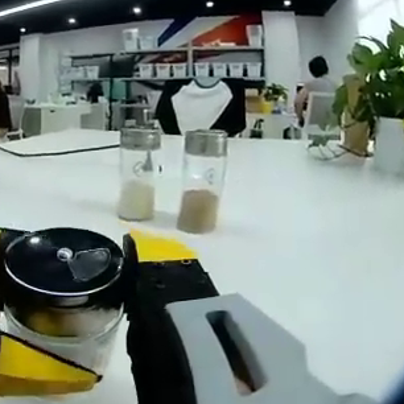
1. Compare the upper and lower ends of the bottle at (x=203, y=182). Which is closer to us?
The upper end
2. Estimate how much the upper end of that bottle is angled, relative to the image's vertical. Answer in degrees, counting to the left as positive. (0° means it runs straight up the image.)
-7
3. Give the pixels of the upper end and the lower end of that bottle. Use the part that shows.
(x=207, y=130) and (x=195, y=233)
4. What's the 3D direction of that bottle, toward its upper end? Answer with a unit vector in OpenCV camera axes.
[0.11, -0.93, -0.35]
